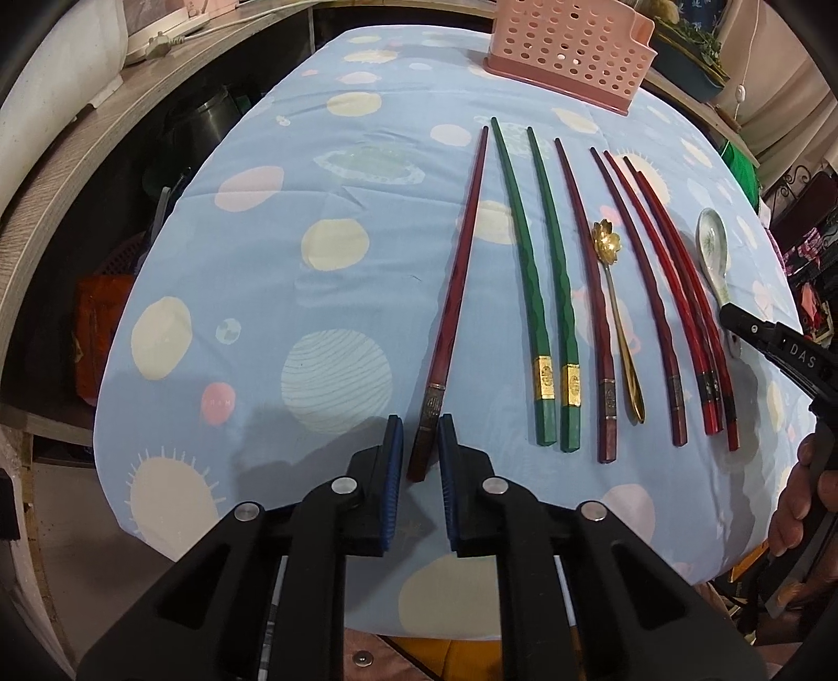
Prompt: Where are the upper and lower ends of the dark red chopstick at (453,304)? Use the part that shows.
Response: (485,126) and (414,481)

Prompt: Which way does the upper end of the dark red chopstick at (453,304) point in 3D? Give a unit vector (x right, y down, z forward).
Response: [0.22, -0.91, 0.36]

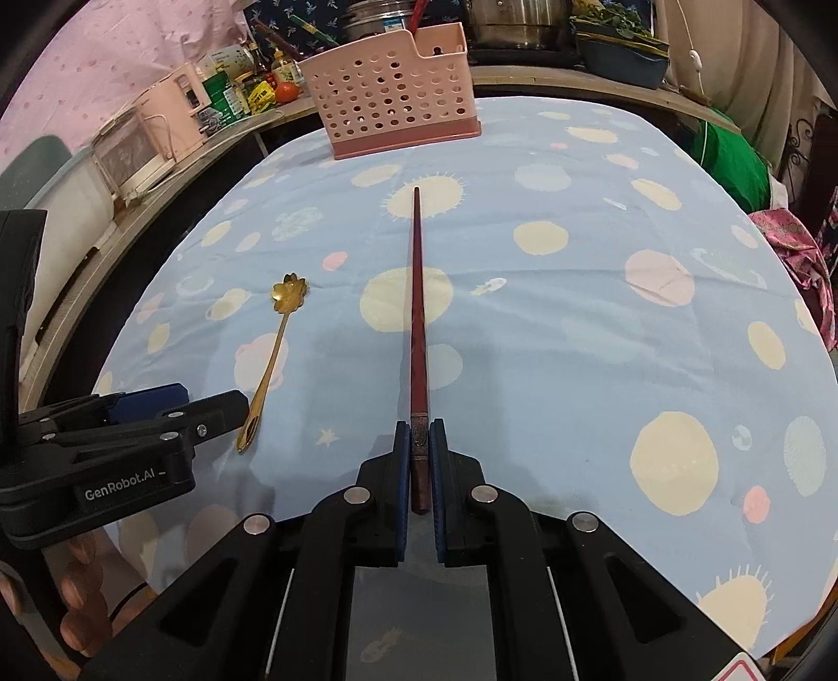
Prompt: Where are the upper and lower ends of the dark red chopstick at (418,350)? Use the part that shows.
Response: (416,187) and (421,514)

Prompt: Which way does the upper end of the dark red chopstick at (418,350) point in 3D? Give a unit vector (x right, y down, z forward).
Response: [-0.01, -0.79, 0.62]

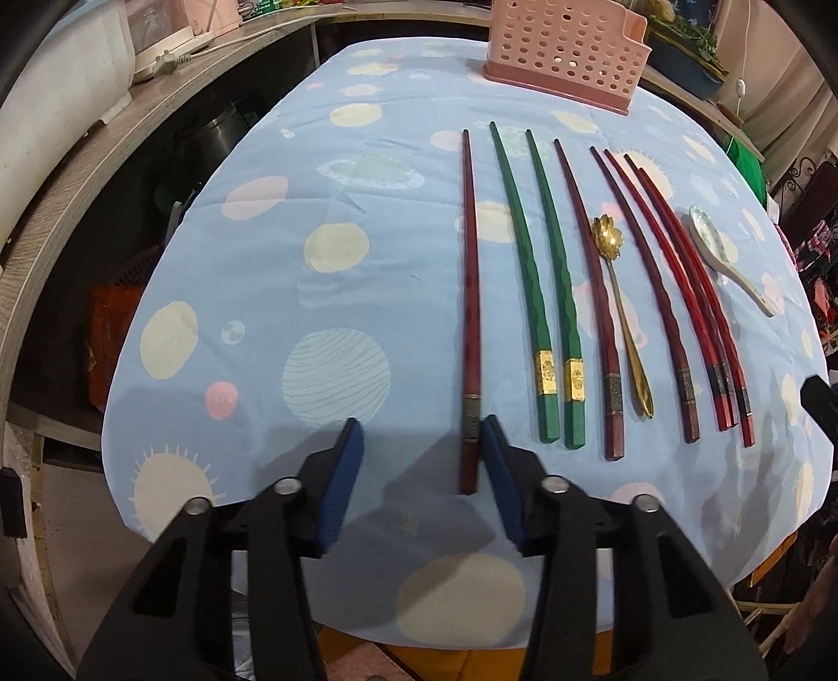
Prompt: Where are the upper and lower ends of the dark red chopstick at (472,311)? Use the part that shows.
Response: (464,130) and (467,494)

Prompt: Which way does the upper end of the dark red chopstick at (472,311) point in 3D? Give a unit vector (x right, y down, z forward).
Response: [0.07, -0.92, 0.39]

